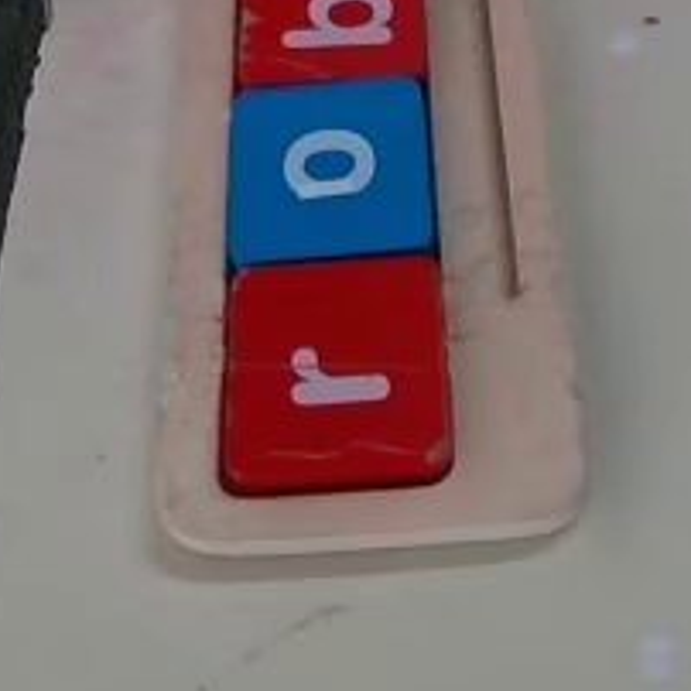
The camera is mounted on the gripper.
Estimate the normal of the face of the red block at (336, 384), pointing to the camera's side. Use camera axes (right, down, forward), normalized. (-0.11, -0.35, -0.93)
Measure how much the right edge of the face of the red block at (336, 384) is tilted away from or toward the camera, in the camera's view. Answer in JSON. {"direction": "toward", "degrees": 7}
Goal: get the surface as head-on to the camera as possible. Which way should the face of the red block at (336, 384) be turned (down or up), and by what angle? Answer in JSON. {"turn": "down", "degrees": 19}
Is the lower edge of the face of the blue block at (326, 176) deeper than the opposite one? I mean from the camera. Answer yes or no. no
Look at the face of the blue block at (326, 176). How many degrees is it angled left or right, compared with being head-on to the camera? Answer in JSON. {"direction": "left", "degrees": 7}
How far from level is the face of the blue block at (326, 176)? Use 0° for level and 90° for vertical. 1°
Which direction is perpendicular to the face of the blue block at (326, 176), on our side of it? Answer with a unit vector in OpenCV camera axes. (-0.10, -0.38, -0.92)
